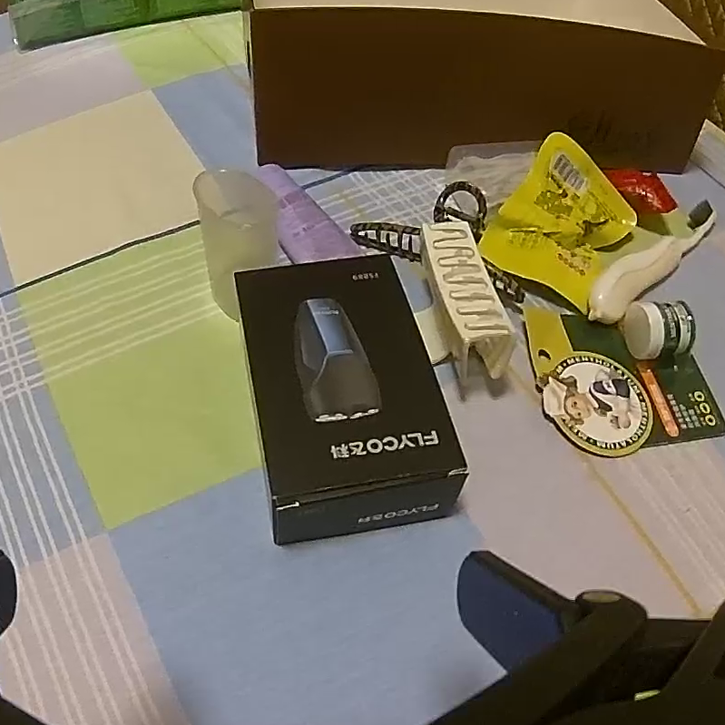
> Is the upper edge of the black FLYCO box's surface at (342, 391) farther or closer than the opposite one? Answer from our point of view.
farther
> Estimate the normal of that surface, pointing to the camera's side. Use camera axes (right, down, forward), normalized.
x=0.08, y=-0.63, z=-0.78
